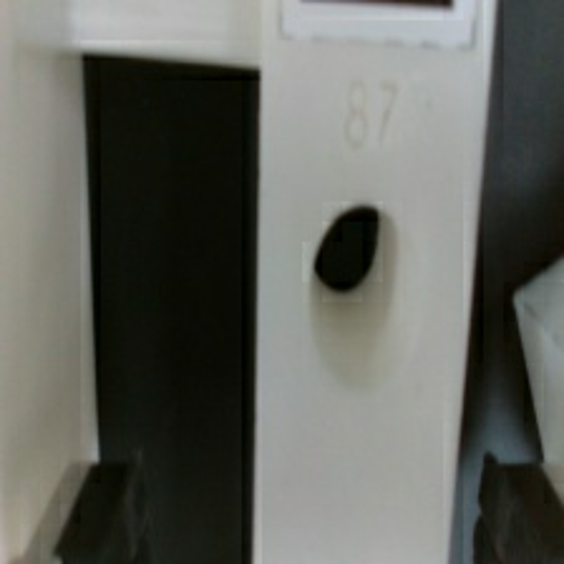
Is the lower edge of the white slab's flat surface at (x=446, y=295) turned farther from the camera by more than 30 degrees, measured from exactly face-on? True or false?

False

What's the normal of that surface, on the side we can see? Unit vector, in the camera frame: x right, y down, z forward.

(-0.05, 0.22, -0.97)

